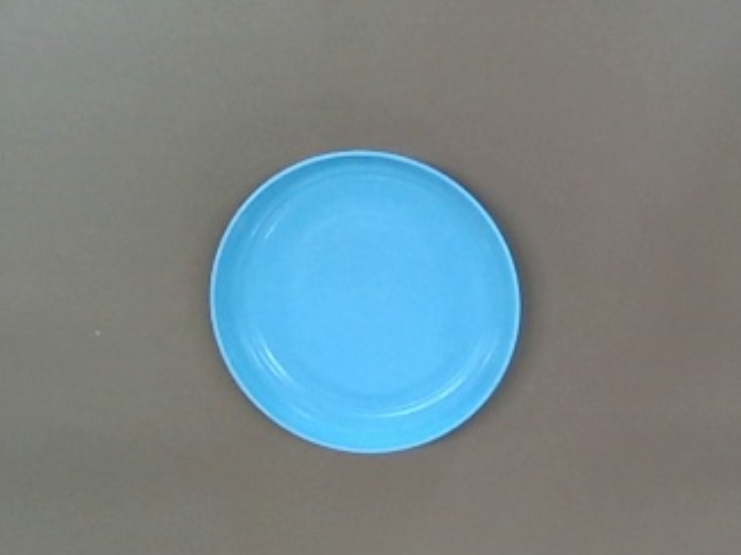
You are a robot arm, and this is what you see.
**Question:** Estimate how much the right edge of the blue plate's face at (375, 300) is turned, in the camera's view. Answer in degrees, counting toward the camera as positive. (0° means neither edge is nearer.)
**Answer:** 8

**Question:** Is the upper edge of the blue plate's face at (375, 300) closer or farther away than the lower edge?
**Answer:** Closer

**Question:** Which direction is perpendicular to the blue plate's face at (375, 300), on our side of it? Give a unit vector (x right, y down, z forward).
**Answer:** (-0.15, 0.19, -0.97)

